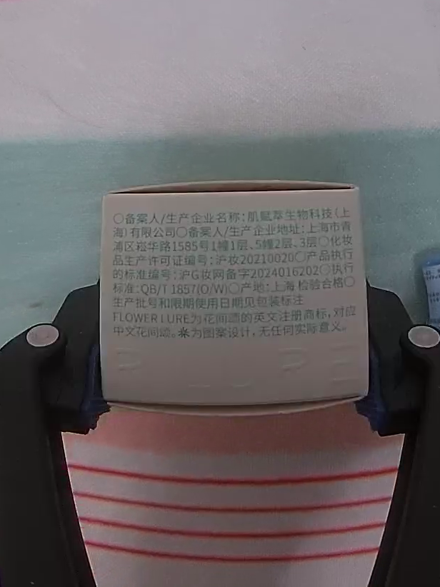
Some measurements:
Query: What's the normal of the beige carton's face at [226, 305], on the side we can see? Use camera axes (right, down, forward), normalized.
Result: x=-0.03, y=-0.03, z=-1.00
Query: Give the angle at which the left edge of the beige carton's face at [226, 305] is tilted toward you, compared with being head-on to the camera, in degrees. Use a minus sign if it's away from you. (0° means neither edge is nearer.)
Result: -1
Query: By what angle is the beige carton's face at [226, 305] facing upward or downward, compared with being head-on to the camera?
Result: 0 degrees
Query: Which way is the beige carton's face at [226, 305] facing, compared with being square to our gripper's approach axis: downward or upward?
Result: upward
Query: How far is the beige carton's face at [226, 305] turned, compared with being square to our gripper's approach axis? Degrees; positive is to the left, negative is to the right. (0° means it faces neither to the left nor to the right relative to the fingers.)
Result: 2
